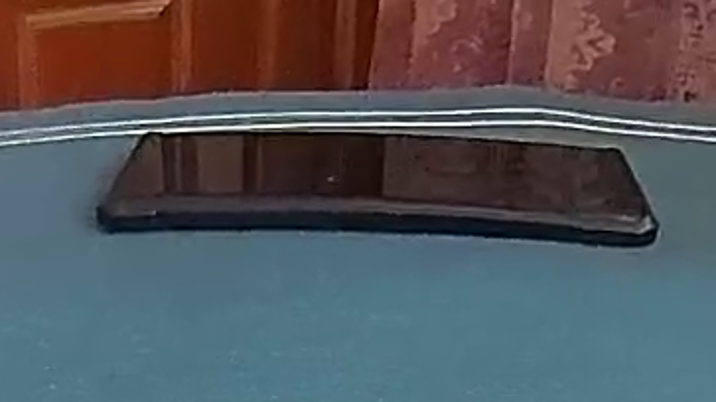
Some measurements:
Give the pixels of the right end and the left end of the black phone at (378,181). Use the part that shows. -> (658,203) and (98,180)
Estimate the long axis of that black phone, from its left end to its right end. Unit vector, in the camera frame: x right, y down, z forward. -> [1.00, 0.05, -0.01]
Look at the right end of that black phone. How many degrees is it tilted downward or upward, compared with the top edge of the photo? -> down by 2°
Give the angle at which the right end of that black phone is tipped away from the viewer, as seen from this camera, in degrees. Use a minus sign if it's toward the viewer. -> 0
